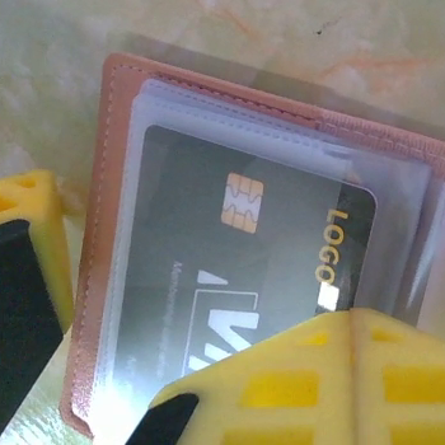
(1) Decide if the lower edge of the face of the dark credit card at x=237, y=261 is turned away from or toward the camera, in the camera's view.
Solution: Away from the camera
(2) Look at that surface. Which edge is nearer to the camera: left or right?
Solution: The right edge
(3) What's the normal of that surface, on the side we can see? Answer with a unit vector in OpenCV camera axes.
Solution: (-0.55, 0.20, -0.81)
